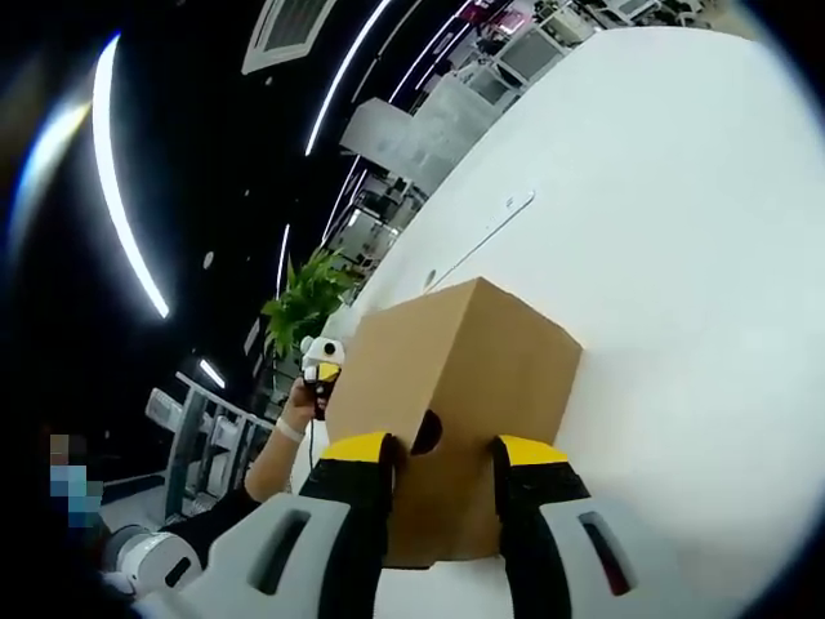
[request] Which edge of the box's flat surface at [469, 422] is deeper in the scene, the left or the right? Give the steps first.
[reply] Normal (right, down, forward): [0.32, -0.16, -0.93]
Result: the right edge
